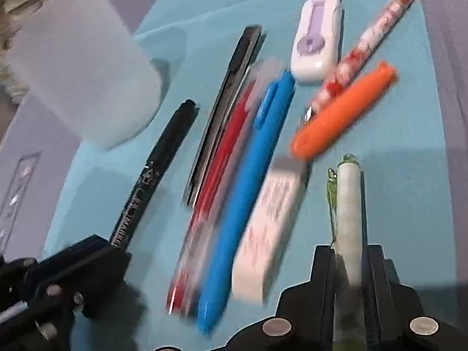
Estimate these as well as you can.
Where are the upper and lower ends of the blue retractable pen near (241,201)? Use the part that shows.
(289,70) and (202,333)
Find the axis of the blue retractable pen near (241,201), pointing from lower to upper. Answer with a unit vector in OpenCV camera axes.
[0.33, -0.87, 0.36]
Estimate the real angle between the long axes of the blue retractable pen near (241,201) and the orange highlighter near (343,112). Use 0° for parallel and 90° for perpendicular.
33 deg
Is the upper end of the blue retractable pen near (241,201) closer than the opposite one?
nope
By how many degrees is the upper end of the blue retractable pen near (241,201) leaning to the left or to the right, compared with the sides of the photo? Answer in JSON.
{"direction": "right", "degrees": 18}
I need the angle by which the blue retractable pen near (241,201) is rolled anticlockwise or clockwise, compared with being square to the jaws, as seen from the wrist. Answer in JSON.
{"direction": "clockwise", "degrees": 15}
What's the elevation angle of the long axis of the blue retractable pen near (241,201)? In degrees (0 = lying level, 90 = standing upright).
0 deg
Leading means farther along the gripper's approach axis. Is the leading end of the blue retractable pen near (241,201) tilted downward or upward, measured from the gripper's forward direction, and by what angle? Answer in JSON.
{"direction": "up", "degrees": 46}
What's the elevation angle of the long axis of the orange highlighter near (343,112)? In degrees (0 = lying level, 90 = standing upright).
1 deg
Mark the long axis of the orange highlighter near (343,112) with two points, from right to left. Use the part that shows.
(392,66) and (294,159)
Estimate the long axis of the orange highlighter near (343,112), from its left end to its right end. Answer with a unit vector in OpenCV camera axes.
[0.72, -0.69, -0.02]
